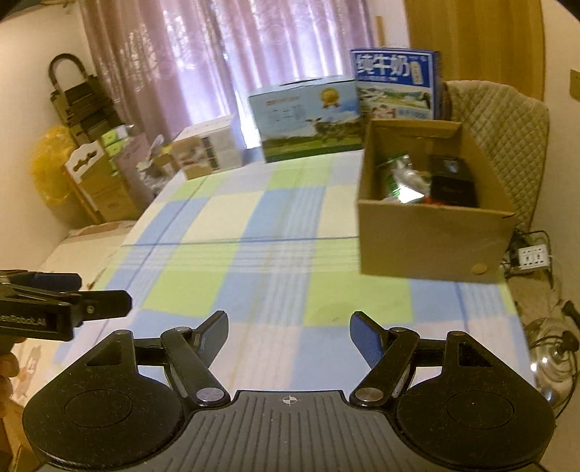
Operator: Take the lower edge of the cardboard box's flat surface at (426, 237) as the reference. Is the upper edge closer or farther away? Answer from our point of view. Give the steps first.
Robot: Normal (right, down, forward): [-0.31, 0.66, -0.69]
Result: closer
